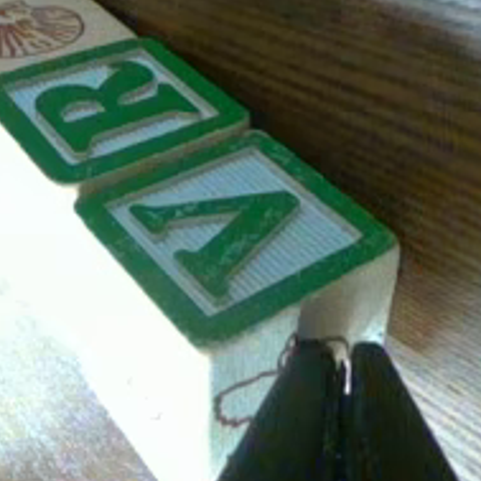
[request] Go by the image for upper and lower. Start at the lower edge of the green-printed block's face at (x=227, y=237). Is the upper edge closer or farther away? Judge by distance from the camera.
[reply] Farther away.
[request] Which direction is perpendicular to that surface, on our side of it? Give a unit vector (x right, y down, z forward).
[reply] x=0.05, y=-0.74, z=-0.67
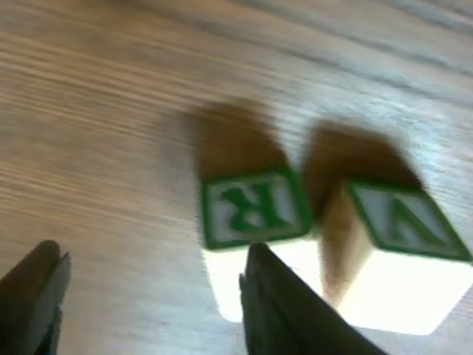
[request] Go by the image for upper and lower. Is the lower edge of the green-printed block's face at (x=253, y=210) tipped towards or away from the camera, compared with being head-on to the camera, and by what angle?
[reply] Towards the camera by 39°.
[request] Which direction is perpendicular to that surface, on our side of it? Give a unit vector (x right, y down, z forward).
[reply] x=-0.16, y=-0.67, z=-0.72
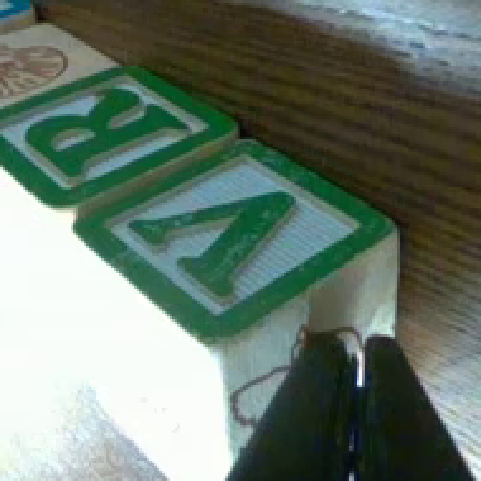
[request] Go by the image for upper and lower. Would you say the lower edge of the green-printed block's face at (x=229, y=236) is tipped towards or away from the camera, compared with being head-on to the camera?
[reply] Towards the camera.
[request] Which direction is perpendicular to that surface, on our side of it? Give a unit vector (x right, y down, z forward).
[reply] x=-0.07, y=-0.76, z=-0.65
